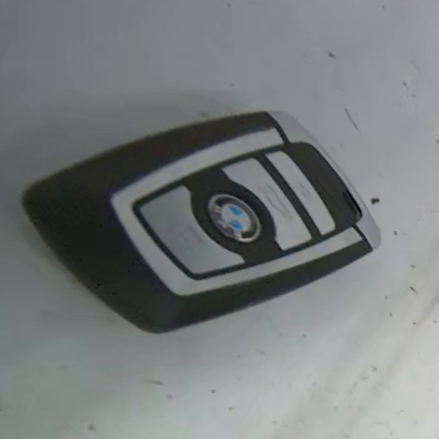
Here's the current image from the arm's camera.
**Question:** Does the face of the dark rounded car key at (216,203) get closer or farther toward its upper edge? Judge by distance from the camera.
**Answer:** Farther.

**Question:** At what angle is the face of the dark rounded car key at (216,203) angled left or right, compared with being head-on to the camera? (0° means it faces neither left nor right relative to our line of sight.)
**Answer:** 15 deg right.

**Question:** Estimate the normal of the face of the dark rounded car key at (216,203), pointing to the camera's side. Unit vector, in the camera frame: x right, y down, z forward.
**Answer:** x=0.23, y=-0.34, z=-0.91

